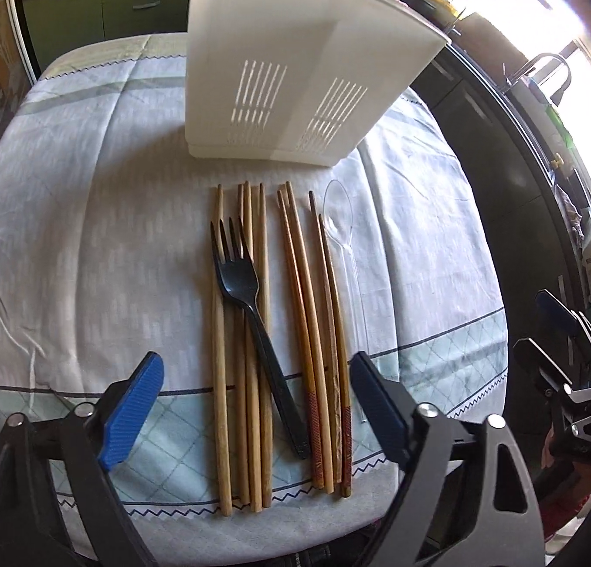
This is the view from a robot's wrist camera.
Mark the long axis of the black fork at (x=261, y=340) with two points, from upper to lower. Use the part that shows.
(x=217, y=220) and (x=307, y=457)

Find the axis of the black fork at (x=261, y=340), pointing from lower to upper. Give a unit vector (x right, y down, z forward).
(-0.36, -0.93, 0.06)

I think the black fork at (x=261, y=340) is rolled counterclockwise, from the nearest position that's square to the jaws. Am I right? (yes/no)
Yes.

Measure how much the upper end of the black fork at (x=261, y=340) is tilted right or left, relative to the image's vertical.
Left by 21 degrees.

